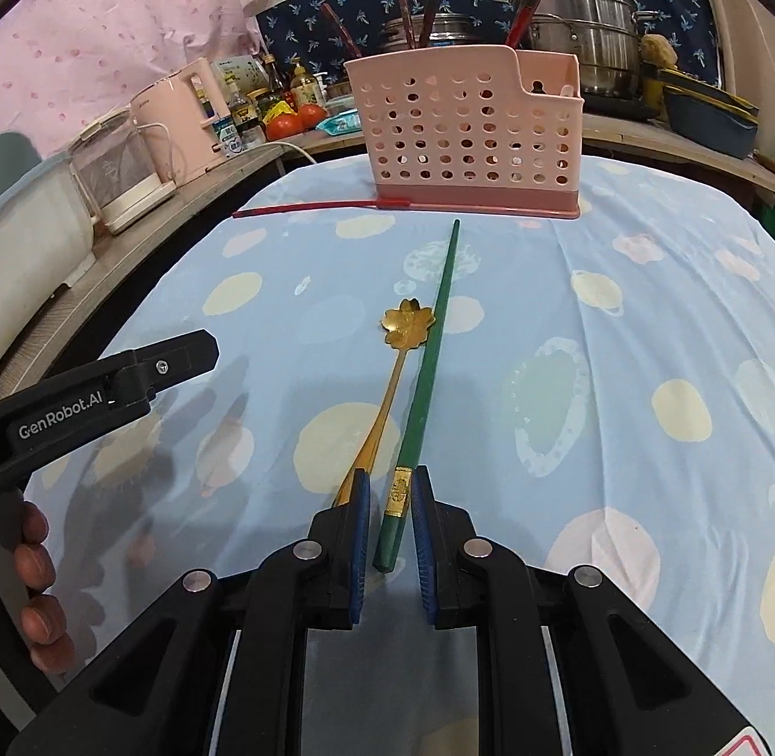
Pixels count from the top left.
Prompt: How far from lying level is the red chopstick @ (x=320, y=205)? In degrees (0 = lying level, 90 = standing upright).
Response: 1 degree.

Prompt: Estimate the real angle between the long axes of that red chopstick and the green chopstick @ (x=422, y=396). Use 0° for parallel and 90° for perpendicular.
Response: 80 degrees.

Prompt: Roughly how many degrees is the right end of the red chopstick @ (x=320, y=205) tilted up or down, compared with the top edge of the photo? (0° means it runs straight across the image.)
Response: 4 degrees up.

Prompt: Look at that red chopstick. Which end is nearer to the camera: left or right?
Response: The right end.

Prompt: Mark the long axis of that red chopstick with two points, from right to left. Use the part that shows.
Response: (x=410, y=203) and (x=231, y=215)

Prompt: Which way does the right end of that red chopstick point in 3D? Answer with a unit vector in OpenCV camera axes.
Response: (0.90, 0.20, -0.39)

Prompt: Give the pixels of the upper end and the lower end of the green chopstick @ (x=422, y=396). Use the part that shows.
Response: (x=457, y=219) and (x=380, y=571)

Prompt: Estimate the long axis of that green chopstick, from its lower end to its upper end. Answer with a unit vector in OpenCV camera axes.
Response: (0.23, -0.77, 0.60)

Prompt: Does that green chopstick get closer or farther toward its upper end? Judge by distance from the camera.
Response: Farther.

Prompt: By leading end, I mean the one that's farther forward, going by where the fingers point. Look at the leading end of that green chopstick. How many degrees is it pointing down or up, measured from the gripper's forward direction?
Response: 39 degrees up.

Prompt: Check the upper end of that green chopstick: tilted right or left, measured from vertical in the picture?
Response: Right.

